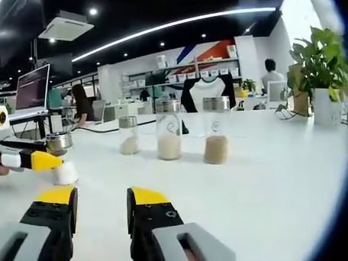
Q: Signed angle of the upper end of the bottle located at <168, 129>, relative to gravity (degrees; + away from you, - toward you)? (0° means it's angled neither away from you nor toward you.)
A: -1
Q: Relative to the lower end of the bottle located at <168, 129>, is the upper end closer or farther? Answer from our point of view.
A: closer
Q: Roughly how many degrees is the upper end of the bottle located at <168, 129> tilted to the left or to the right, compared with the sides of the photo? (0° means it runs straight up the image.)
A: 4 deg to the left
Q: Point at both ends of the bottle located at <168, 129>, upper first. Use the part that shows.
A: <166, 99> and <170, 159>
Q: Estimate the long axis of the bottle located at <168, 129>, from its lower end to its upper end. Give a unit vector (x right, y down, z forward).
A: x=-0.07, y=-0.97, z=-0.23
